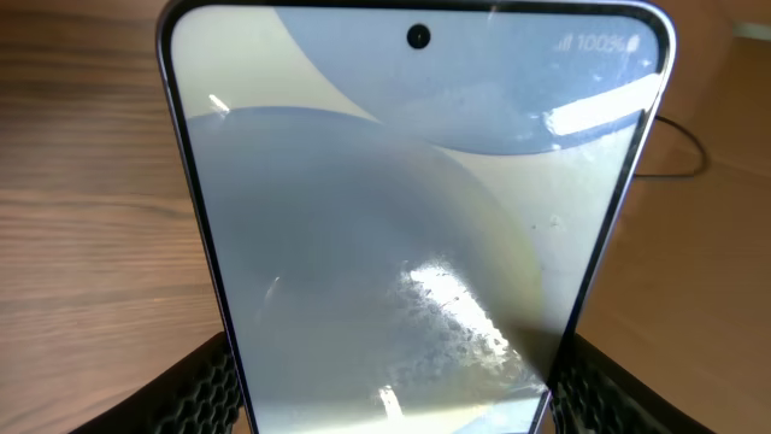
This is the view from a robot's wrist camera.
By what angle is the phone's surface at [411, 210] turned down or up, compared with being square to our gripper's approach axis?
0°
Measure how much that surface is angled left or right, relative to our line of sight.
4° right
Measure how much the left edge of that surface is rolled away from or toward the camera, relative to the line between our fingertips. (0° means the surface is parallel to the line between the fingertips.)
1° toward the camera
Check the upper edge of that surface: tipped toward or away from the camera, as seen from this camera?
Toward the camera
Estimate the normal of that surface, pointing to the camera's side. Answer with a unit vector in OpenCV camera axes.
[0.01, 0.44, -0.90]
